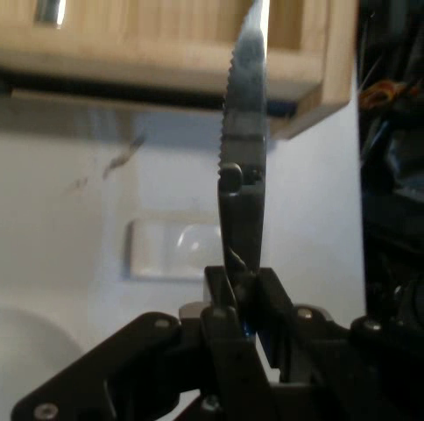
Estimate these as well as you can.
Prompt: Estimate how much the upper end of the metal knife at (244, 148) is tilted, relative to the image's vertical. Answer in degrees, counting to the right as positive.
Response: 2

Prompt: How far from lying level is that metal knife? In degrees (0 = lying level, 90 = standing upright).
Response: 15°.

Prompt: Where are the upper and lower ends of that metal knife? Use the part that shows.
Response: (249, 0) and (241, 285)

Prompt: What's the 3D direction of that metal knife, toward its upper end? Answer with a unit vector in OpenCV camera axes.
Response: [0.02, -0.99, -0.17]

